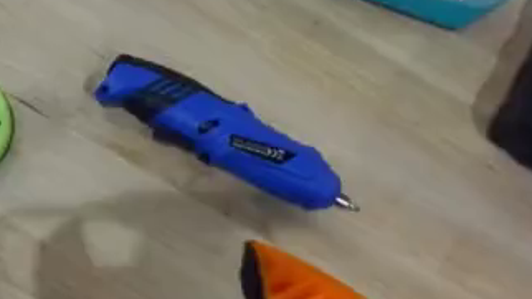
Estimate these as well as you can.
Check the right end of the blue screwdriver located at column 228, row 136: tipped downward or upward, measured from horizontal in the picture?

down

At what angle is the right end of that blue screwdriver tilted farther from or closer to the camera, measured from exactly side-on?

farther by 6 degrees

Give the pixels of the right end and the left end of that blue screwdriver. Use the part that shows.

column 357, row 210 and column 106, row 67

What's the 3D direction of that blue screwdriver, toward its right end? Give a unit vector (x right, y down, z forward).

x=0.85, y=0.51, z=0.16

